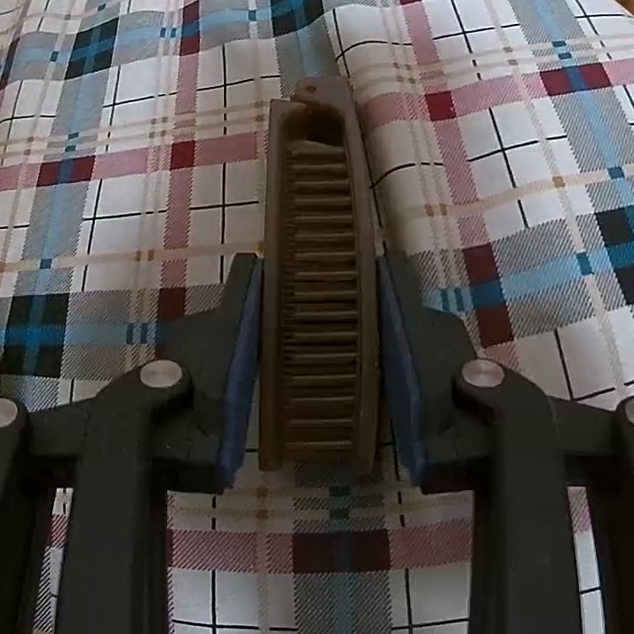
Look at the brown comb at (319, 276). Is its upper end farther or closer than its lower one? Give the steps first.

Ends: upper (315, 77); lower (323, 473)
Axis, lower to upper (right, down, forward): x=-0.02, y=-0.95, z=0.32
Result: farther

